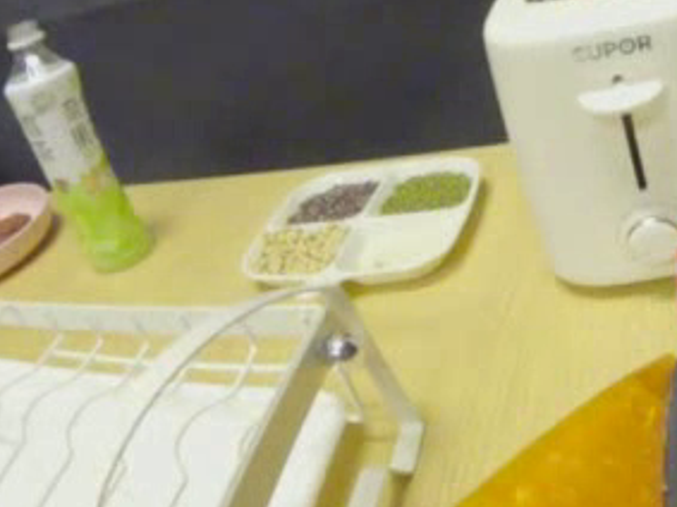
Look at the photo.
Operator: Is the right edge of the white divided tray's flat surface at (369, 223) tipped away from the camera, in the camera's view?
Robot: No.
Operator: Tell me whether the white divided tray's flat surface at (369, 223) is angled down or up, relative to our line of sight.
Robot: Up.
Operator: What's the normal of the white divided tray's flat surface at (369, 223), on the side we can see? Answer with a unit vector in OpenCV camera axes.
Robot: (-0.34, -0.82, -0.46)
